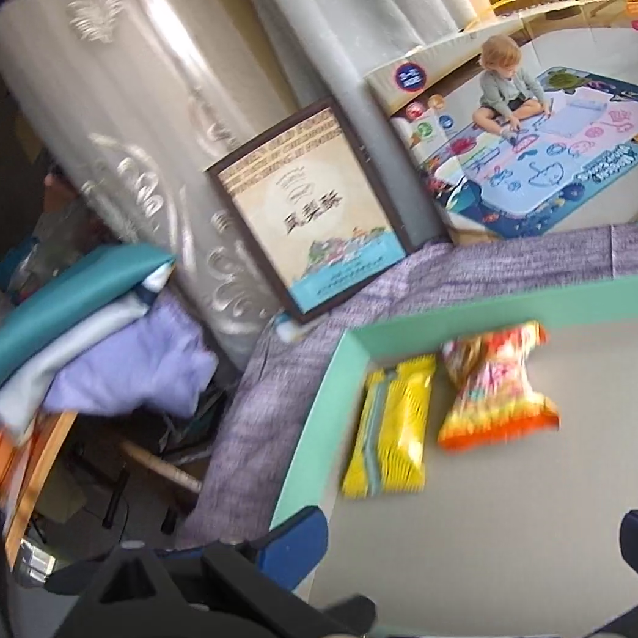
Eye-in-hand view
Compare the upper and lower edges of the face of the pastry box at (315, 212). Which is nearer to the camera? the upper edge
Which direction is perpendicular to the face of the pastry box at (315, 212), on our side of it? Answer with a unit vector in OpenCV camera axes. [-0.06, 0.39, -0.92]
